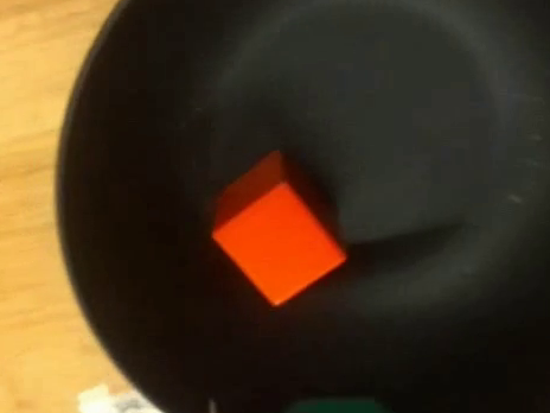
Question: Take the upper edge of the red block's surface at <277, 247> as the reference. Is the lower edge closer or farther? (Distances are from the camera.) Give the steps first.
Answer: Normal (right, down, forward): [0.03, 0.39, -0.92]
Result: Farther

